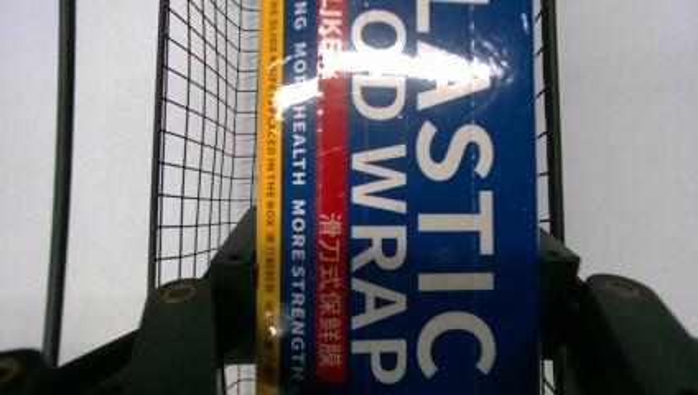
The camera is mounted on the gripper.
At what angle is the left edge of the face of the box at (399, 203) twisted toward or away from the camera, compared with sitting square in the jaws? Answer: 0°
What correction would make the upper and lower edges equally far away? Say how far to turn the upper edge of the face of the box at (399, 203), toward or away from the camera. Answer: turn it 1° away from the camera
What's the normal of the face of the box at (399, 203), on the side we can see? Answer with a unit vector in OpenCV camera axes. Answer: x=0.01, y=0.00, z=-1.00
